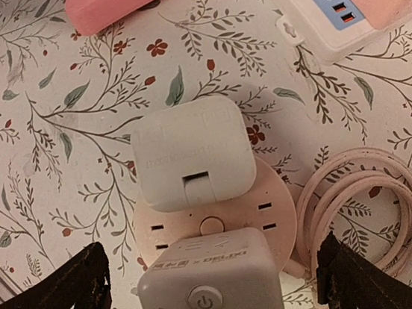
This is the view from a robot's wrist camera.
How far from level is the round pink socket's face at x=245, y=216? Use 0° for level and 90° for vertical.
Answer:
2 degrees.
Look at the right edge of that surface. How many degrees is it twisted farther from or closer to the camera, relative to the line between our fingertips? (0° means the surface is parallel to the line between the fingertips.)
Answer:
5 degrees closer to the camera.
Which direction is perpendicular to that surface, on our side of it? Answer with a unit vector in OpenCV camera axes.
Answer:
(-0.11, -0.07, -0.99)
